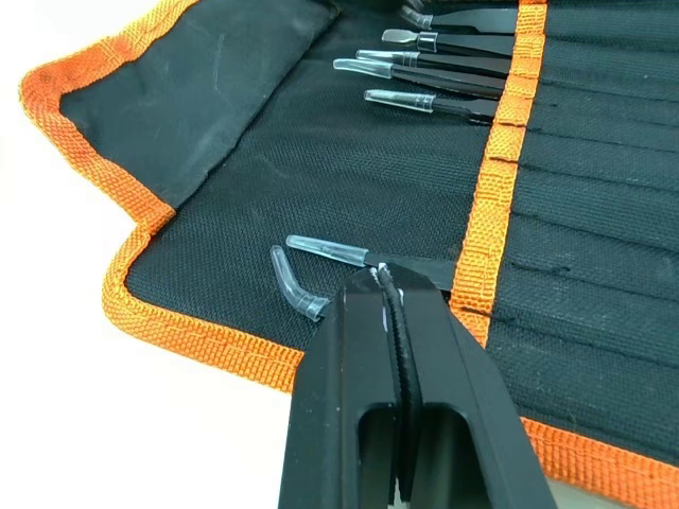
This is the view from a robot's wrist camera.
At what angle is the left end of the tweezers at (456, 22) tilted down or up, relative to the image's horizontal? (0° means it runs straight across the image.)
up by 1°
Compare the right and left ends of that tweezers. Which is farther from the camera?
left
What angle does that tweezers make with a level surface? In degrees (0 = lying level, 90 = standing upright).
2°
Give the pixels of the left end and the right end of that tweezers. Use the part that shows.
(399, 20) and (516, 23)
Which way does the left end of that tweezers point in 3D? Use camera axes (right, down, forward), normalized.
(-0.90, -0.23, 0.38)
